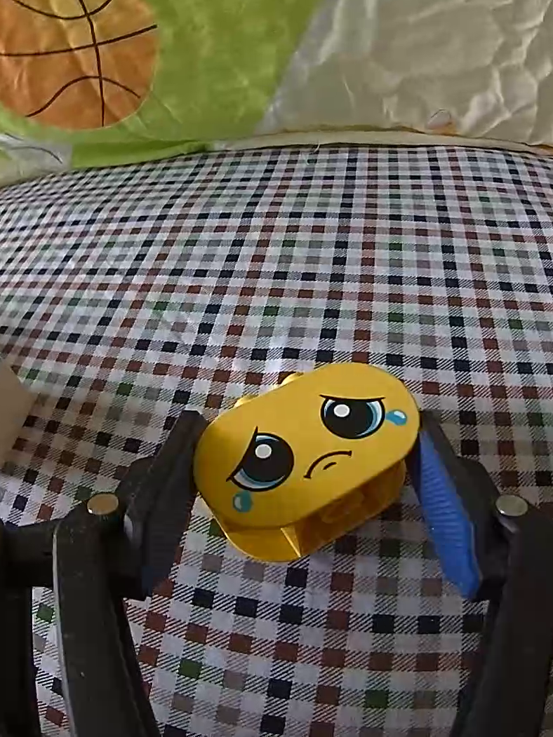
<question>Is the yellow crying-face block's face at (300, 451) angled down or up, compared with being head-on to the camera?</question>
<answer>up</answer>
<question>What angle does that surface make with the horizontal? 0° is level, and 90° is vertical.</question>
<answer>6 deg</answer>
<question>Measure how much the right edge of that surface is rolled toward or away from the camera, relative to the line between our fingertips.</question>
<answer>4 deg toward the camera</answer>
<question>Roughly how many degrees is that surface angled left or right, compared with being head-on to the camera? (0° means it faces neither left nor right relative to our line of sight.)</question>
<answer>5 deg left</answer>
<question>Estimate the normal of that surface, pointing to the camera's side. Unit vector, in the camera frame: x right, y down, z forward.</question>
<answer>[-0.11, -0.66, -0.74]</answer>
